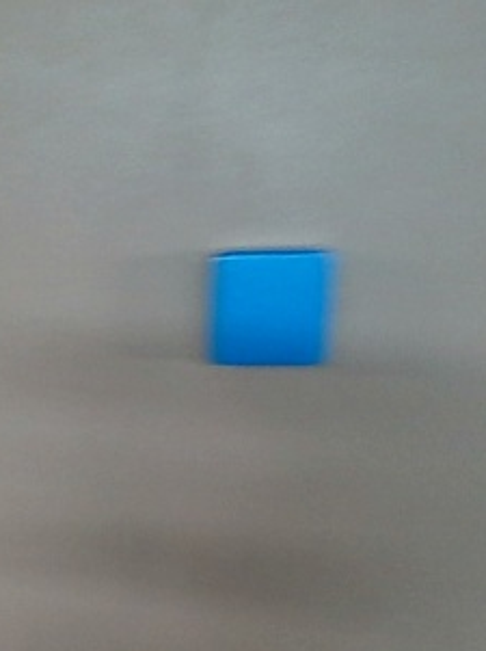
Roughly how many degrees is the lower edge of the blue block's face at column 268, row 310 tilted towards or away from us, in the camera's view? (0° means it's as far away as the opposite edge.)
7° away

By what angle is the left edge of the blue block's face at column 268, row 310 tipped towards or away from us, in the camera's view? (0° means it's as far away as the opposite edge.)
1° towards

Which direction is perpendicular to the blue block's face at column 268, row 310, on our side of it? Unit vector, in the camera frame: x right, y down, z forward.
[-0.01, 0.14, -0.99]

